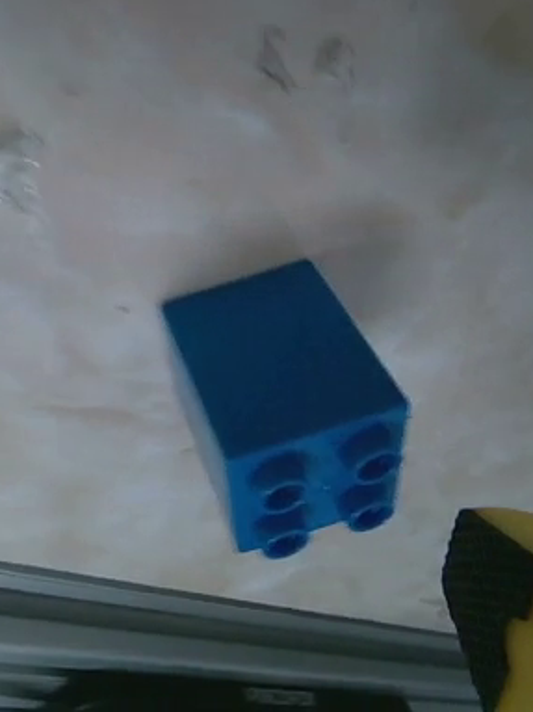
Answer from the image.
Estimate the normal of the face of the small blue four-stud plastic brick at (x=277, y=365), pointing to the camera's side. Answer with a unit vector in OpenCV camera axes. (-0.08, -0.65, -0.75)
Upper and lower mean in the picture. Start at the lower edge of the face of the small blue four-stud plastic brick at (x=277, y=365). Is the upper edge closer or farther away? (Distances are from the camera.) farther away
